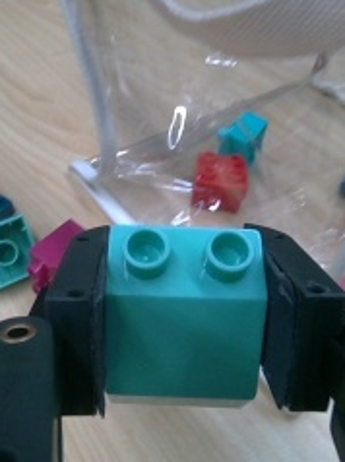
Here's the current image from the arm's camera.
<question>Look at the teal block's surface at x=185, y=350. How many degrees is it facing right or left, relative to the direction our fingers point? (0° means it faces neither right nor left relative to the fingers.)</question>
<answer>5° left</answer>
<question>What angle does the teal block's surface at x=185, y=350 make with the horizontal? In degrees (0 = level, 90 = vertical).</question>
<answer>56°</answer>
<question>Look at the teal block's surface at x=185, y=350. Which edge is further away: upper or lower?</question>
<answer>Lower</answer>
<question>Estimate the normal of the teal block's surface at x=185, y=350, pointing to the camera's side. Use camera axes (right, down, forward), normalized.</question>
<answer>x=-0.02, y=0.24, z=-0.97</answer>
